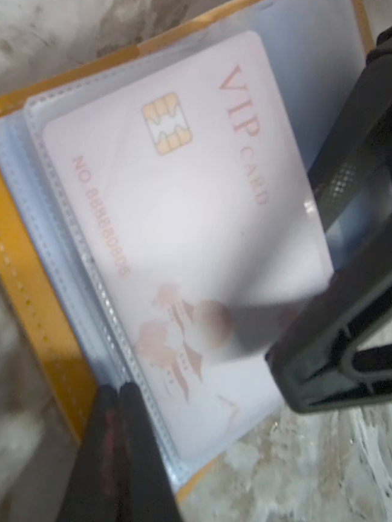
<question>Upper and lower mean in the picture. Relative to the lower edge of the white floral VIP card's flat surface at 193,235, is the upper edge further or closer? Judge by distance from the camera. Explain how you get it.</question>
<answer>Normal (right, down, forward): x=0.41, y=0.28, z=-0.87
Result: Closer</answer>
